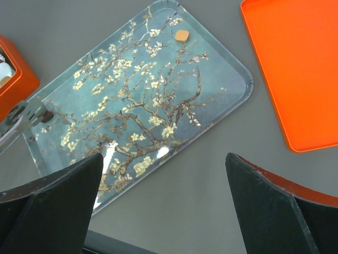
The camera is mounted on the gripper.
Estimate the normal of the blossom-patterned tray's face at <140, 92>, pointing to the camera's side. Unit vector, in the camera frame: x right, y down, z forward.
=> x=-0.22, y=-0.26, z=-0.94
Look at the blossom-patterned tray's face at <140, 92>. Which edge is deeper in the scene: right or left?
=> the left edge
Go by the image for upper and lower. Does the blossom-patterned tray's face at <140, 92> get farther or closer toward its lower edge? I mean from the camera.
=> closer
